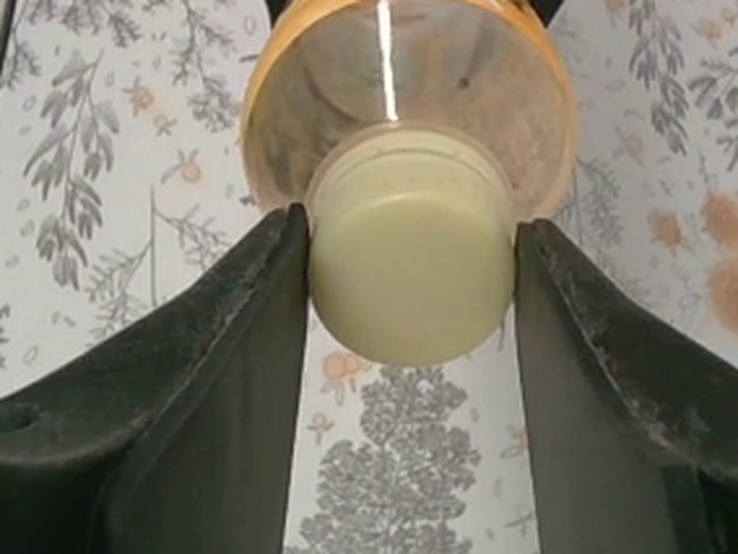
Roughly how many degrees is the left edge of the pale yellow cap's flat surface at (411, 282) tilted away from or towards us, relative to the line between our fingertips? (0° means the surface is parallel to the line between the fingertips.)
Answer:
2 degrees towards us
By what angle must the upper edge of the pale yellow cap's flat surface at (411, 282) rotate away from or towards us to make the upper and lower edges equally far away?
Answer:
Turn it 29 degrees away from us
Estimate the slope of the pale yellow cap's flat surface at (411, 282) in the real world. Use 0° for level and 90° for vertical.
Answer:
47 degrees
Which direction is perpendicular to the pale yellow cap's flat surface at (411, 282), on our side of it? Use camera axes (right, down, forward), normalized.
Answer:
[-0.02, 0.48, -0.87]
